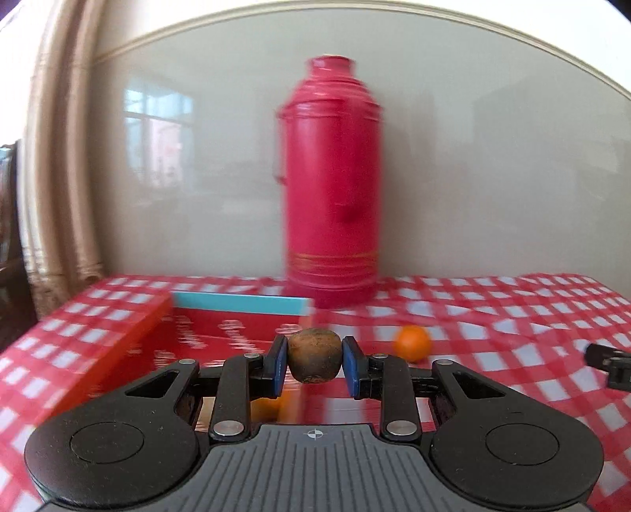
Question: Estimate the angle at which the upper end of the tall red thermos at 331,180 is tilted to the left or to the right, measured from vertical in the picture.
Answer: to the right by 1 degree

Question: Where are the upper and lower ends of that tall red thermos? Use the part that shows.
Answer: 331,54 and 328,307

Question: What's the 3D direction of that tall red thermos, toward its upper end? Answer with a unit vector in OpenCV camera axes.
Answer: x=0.00, y=-0.95, z=-0.32

